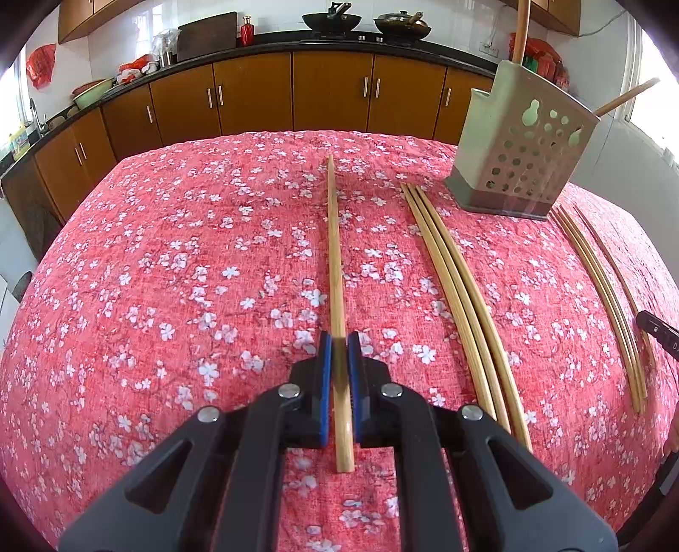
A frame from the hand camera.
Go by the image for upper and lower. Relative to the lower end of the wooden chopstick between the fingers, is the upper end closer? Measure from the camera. no
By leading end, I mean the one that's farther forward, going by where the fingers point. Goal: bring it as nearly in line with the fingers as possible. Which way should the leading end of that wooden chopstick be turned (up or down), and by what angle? turn it down by 37°
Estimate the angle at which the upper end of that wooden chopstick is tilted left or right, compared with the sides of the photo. left by 3°
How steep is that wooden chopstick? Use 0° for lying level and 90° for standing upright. 0°
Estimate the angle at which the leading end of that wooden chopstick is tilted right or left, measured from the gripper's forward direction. left by 3°
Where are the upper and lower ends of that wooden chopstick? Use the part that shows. (330,154) and (345,472)
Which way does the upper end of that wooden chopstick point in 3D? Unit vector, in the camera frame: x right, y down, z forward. [-0.05, -0.79, 0.62]
